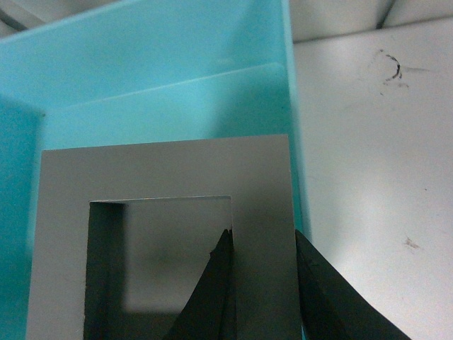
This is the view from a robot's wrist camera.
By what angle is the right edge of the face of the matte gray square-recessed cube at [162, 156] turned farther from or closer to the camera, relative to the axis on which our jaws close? Closer to the camera by 6 deg
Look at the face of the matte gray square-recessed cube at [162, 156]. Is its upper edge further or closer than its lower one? Further
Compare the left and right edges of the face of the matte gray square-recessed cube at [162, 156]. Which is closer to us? The right edge
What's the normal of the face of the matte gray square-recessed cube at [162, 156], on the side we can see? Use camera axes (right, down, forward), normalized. (-0.10, -0.17, -0.98)
